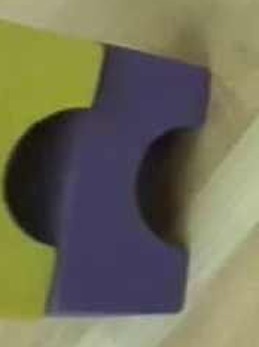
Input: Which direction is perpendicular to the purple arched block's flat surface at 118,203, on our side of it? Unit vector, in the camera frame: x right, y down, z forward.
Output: x=0.61, y=-0.05, z=-0.79
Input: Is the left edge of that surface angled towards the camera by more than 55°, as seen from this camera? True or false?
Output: False.
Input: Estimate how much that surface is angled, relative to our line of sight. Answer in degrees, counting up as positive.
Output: 2
